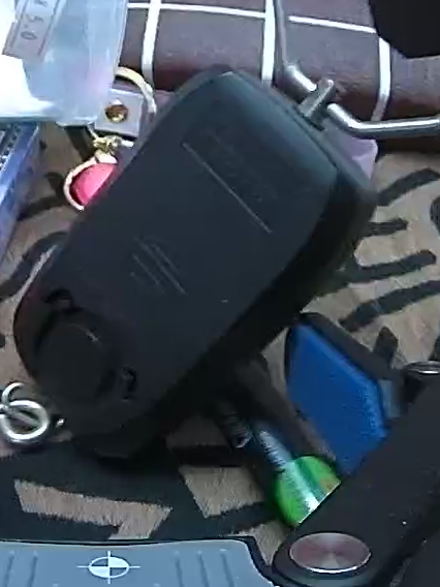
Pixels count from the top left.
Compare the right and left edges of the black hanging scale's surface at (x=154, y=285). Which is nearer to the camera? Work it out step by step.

Normal (right, down, forward): x=-0.50, y=0.22, z=-0.84
Result: right

